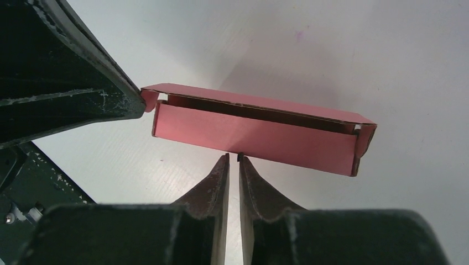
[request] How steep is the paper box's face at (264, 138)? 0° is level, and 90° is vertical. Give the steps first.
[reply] Normal (right, down, forward): (-0.24, 0.24, -0.94)
Up: (-0.22, -0.09, -0.97)
Result: 19 degrees.
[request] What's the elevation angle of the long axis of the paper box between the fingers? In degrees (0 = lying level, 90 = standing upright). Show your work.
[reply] Ends: right (372, 147); left (138, 108)
Axis, left to right (right, down, forward): (0.97, 0.17, -0.19)
Up: (-0.22, -0.09, -0.97)
Result: 3 degrees.
